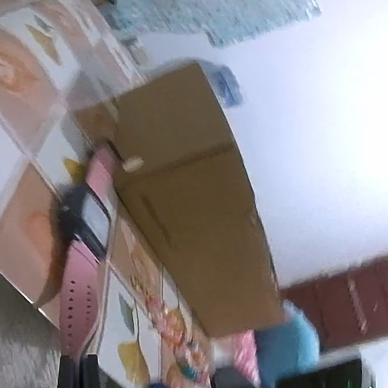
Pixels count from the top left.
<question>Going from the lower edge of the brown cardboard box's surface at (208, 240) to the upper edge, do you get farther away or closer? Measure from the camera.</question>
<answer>Closer.</answer>
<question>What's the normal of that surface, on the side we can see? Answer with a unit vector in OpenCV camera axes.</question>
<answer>[0.05, 0.63, -0.77]</answer>
